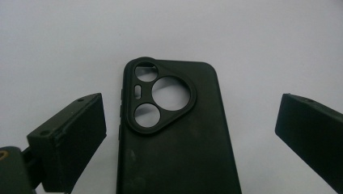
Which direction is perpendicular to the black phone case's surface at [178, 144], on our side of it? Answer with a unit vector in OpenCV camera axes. (0.16, -0.45, -0.88)
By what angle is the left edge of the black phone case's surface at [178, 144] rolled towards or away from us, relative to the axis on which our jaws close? towards us by 9 degrees
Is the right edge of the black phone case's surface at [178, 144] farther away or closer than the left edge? farther away
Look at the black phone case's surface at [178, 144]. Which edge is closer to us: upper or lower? the lower edge
